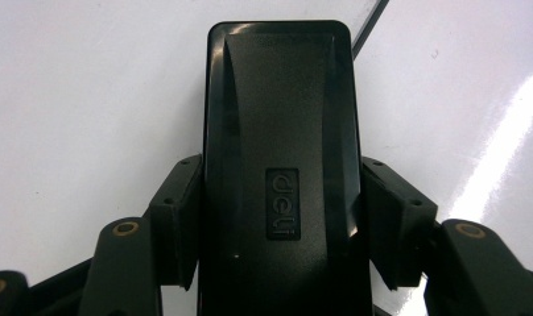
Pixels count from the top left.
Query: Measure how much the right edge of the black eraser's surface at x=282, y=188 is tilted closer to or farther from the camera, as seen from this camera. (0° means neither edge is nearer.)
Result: Farther by 5°.
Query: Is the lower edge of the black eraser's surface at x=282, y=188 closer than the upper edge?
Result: Yep.
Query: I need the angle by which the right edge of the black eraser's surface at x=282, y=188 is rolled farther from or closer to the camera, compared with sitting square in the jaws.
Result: Closer by 1°.
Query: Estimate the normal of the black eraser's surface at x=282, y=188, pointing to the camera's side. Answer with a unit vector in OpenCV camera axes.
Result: x=0.03, y=-0.24, z=-0.97
